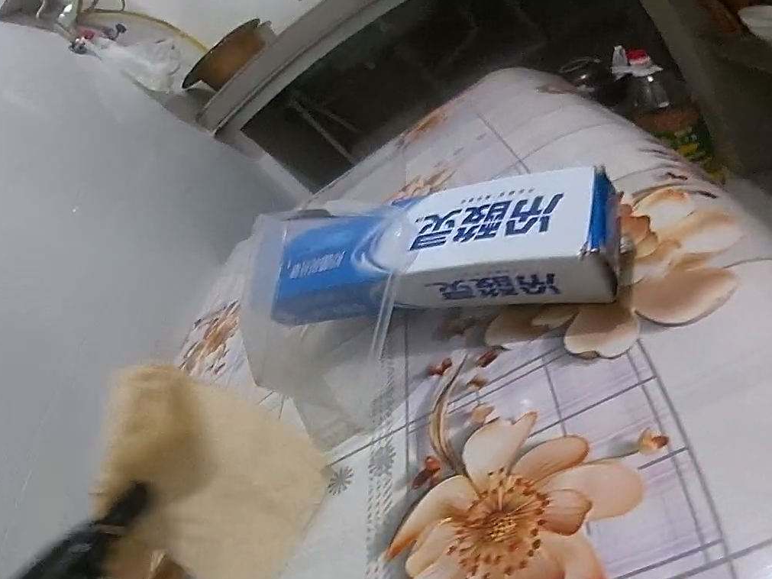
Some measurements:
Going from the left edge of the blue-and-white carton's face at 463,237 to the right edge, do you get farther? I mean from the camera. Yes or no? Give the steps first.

Normal (right, down, forward): (-0.63, -0.50, -0.60)
Result: No.

